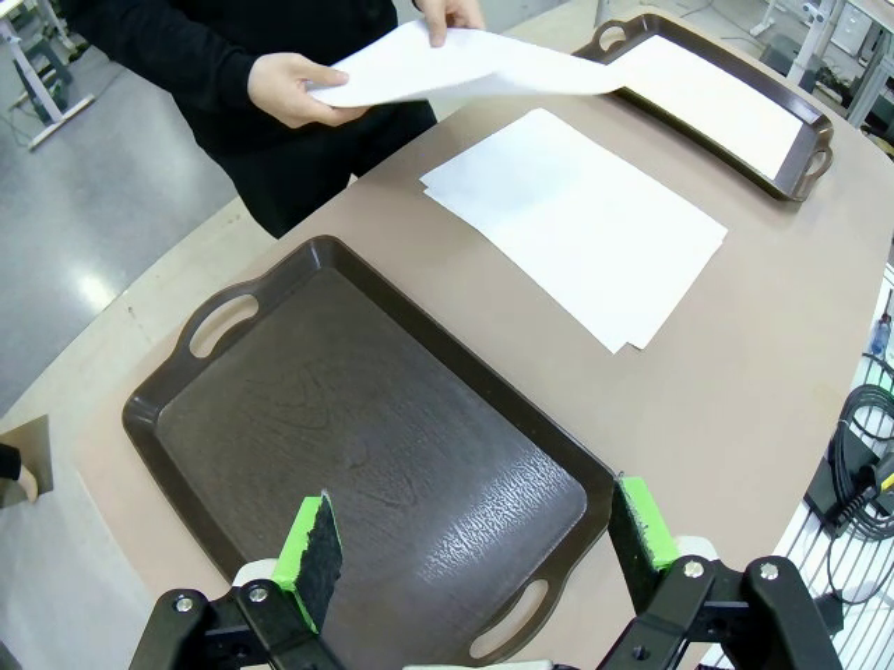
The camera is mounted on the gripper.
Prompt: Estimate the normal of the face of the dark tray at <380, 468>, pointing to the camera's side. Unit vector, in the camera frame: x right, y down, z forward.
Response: [-0.03, -0.44, -0.90]

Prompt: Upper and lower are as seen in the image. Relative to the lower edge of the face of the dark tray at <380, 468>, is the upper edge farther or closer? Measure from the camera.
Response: Farther

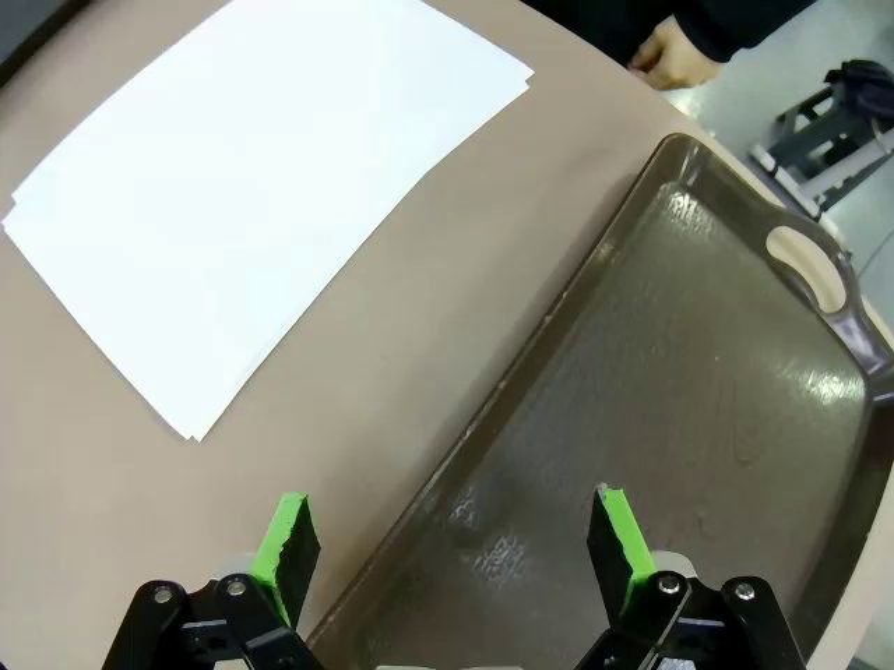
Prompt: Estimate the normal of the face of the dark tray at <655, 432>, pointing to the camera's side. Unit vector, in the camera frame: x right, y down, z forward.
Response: [0.14, -0.21, -0.97]

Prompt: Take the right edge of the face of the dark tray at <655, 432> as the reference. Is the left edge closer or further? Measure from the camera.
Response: Closer

